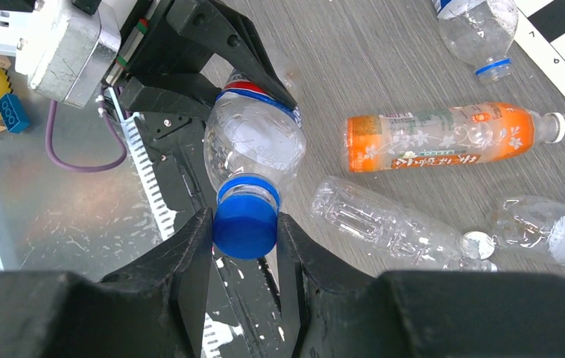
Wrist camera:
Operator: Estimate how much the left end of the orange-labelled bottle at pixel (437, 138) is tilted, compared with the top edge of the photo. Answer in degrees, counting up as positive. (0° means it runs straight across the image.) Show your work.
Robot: Ends: left (343, 147); right (564, 126)
Result: -5
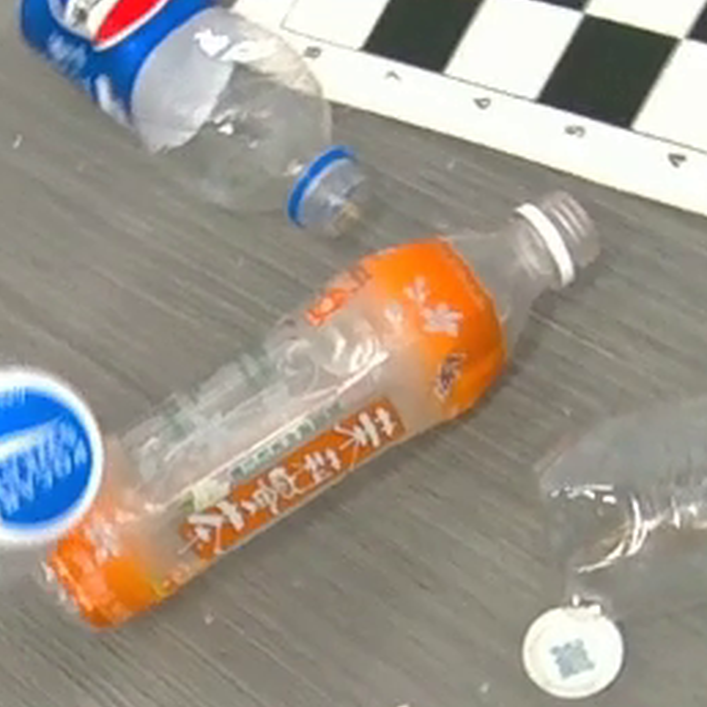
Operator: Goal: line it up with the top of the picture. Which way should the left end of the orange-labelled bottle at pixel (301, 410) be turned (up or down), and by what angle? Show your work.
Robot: Ends: left (55, 591); right (581, 204)
Result: turn it 36° up
